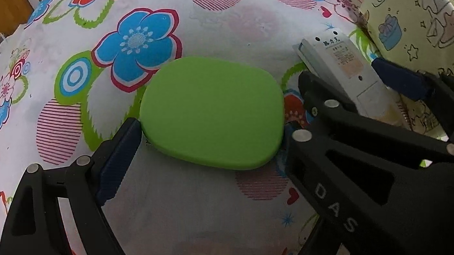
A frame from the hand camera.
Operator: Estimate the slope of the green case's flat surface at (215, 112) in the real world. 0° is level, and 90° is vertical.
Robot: 2°
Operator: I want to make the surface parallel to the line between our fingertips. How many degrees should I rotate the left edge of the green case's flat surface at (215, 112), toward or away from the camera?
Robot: turn it toward the camera by 5°
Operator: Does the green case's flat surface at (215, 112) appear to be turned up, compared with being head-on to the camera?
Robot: yes
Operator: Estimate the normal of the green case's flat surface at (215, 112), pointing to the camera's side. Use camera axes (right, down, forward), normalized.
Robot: (0.01, -0.30, -0.95)
